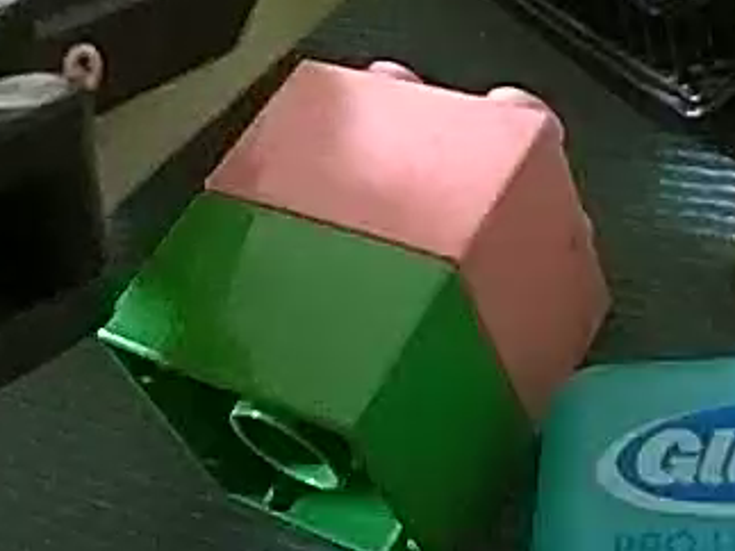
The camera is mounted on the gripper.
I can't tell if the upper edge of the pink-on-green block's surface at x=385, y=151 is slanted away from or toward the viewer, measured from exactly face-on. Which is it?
away
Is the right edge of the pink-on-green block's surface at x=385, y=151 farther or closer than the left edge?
closer
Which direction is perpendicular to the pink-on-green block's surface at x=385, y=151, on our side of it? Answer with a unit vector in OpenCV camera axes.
(-0.29, -0.61, -0.74)
